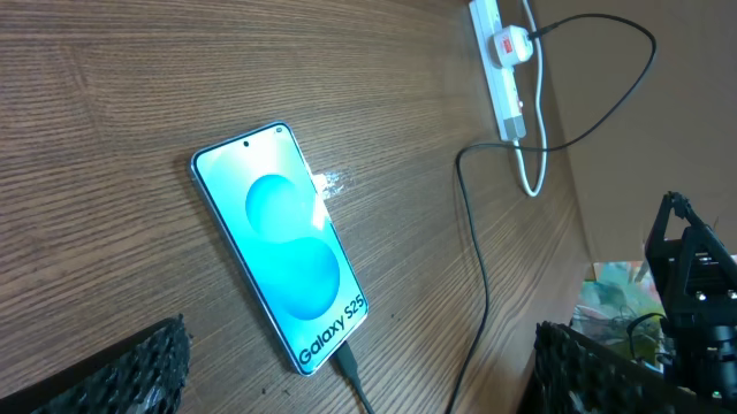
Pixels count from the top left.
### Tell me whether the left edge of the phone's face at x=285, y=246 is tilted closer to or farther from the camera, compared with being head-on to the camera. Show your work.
Normal (right, down, forward): x=0.73, y=-0.13, z=-0.67
Result: Closer

